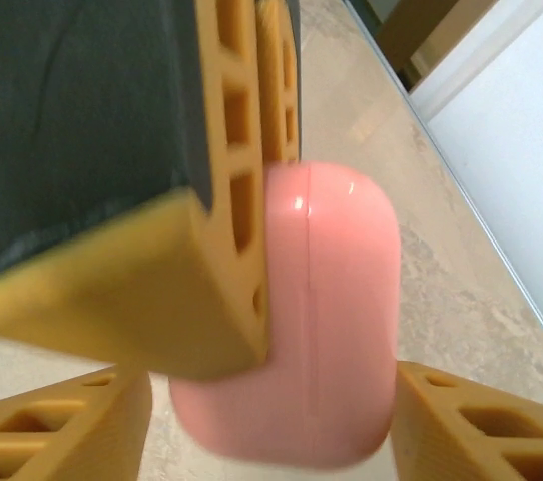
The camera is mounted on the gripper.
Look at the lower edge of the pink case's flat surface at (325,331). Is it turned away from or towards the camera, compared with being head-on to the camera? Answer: away from the camera
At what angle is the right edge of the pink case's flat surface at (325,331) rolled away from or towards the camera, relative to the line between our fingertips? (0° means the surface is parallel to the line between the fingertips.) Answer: 9 deg away from the camera
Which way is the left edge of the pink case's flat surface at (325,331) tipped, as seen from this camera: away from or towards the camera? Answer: towards the camera
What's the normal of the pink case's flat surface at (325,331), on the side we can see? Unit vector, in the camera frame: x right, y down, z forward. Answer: (0.16, 0.18, -0.97)
